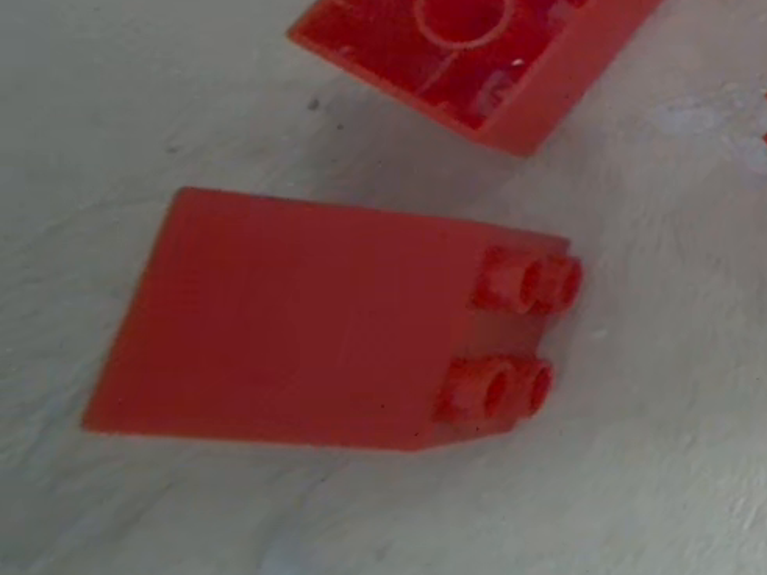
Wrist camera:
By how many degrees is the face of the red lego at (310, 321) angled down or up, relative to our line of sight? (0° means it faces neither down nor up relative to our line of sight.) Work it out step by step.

Normal (right, down, forward): x=-0.38, y=-0.08, z=-0.92
Result: Up by 4 degrees

